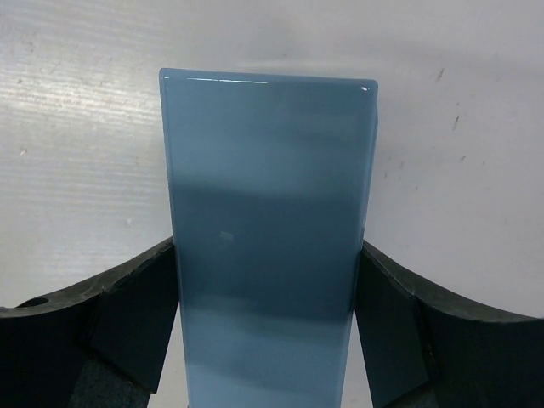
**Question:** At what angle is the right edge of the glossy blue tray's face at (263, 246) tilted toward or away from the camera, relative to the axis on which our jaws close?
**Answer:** toward the camera by 2 degrees

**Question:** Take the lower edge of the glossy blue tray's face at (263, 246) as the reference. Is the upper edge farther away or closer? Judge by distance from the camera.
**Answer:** closer

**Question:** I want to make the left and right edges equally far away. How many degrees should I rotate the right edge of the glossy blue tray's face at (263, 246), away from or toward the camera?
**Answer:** turn it away from the camera by 5 degrees

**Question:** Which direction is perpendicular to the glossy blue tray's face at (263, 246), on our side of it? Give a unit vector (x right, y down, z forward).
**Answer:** x=-0.06, y=0.34, z=-0.94

